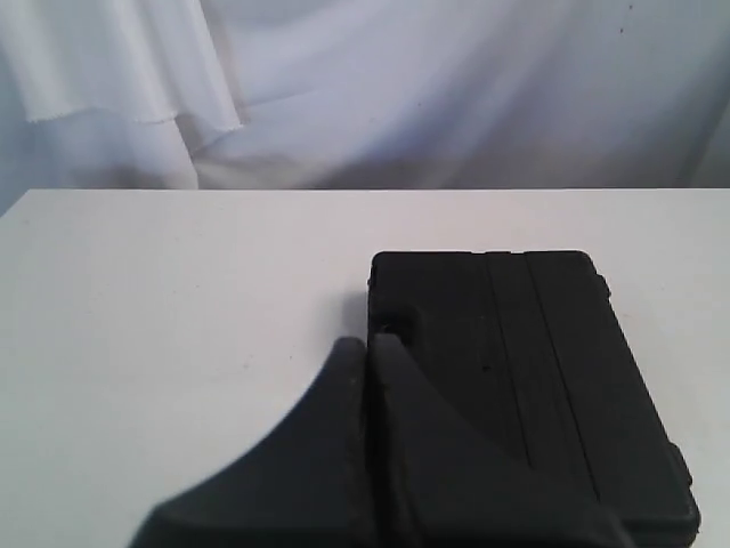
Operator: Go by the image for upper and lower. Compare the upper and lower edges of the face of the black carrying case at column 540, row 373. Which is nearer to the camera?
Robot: lower
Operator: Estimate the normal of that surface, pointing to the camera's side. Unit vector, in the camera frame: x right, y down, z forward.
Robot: (-0.05, -0.75, -0.66)
